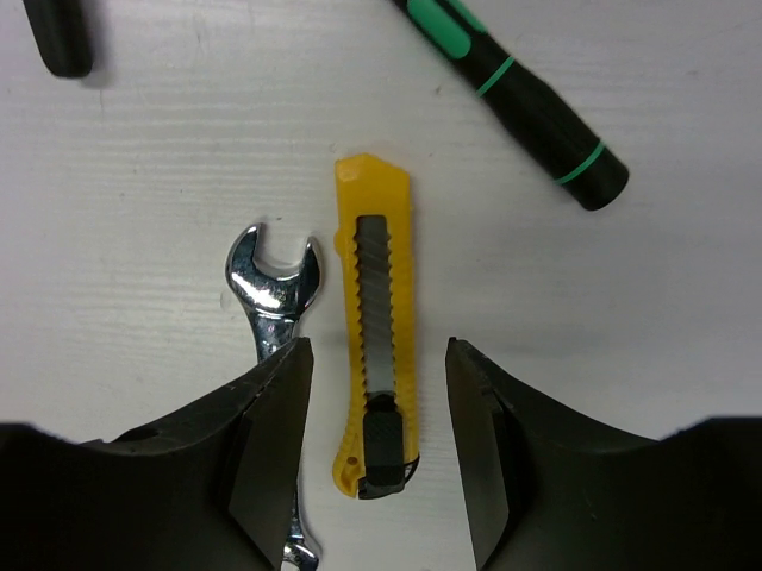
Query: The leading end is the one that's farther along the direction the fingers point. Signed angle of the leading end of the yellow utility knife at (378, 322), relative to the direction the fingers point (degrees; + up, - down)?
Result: 59
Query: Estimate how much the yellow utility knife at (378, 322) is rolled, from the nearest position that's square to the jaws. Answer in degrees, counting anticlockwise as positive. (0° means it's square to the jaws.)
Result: 2
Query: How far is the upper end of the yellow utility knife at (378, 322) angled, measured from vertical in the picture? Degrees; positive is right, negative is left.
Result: -2
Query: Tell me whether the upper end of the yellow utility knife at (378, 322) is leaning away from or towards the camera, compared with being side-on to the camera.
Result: Towards the camera.
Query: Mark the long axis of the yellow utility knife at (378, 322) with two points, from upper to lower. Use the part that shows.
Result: (371, 154) and (386, 498)
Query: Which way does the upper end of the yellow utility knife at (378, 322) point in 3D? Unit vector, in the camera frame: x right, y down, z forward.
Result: (-0.04, -0.95, -0.32)
